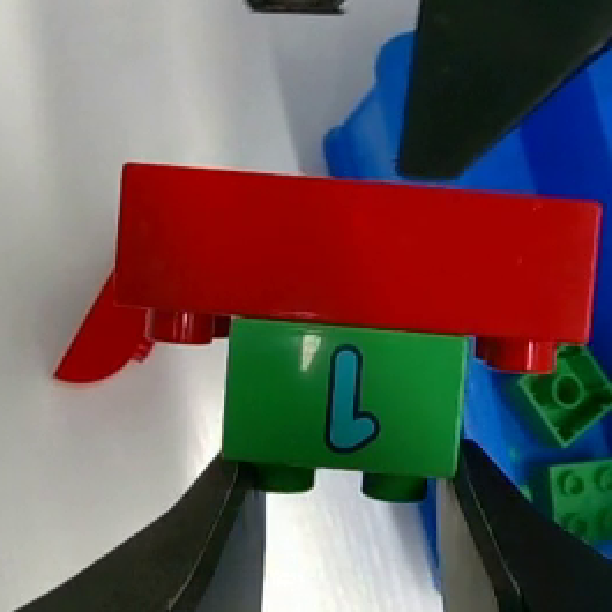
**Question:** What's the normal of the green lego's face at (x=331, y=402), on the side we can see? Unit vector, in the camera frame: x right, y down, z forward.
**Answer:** (-0.07, 0.04, -1.00)

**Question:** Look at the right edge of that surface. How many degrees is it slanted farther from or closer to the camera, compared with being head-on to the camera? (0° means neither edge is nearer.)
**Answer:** closer by 2 deg

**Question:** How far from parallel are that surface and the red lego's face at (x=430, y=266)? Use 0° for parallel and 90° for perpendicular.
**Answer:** 2 deg

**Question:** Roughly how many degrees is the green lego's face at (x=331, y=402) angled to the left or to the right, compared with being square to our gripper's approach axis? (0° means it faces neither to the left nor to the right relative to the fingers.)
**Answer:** left by 1 deg

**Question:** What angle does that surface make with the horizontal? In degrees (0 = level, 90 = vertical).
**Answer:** 21 deg

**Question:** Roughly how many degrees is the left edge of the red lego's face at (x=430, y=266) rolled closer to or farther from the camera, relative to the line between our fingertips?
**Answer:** farther by 2 deg

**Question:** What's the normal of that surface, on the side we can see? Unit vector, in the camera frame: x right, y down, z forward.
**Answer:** (-0.09, 0.01, -1.00)

